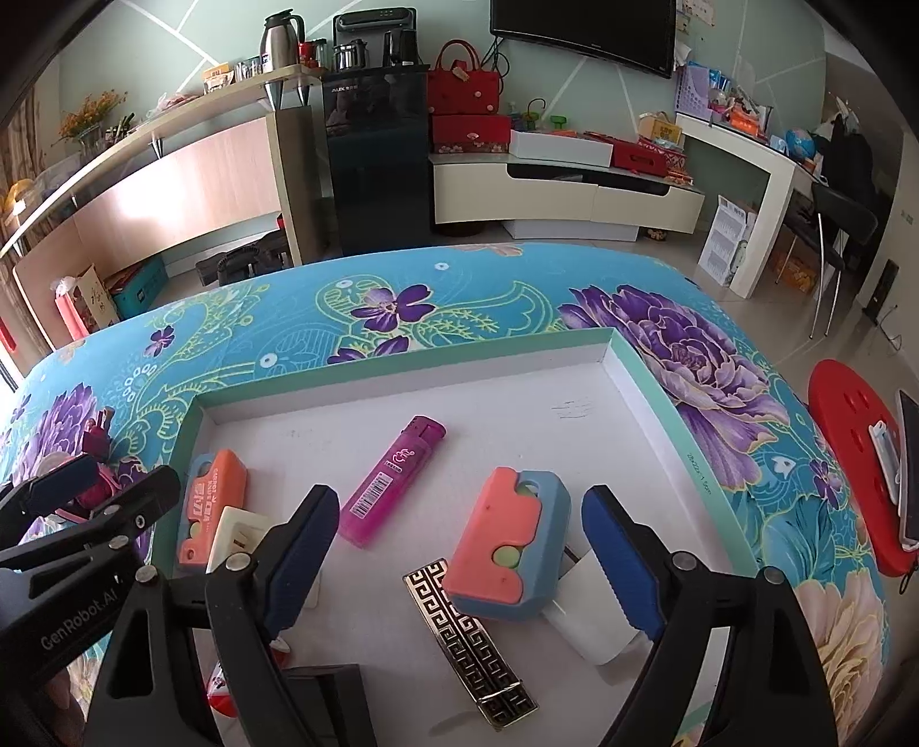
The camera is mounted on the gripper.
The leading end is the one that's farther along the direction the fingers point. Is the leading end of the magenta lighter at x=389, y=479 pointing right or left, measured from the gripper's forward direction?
Right
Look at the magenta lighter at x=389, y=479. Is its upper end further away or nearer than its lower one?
Further away
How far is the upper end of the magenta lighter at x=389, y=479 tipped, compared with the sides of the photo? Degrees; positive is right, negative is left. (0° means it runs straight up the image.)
36
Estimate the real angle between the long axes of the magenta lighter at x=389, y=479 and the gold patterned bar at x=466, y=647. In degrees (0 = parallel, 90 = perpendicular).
63 degrees
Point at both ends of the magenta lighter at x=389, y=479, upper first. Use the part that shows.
x=433, y=418 and x=346, y=539
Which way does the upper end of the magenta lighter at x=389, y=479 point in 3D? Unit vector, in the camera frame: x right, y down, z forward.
[0.47, -0.63, 0.62]
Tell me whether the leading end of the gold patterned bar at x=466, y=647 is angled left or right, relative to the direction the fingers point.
Left
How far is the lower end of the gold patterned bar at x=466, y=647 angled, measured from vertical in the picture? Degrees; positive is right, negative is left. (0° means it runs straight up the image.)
38
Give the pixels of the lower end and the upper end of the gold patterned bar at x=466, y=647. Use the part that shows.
x=525, y=716 and x=411, y=572
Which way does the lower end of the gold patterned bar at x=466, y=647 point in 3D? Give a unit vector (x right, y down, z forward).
[0.58, 0.57, -0.59]
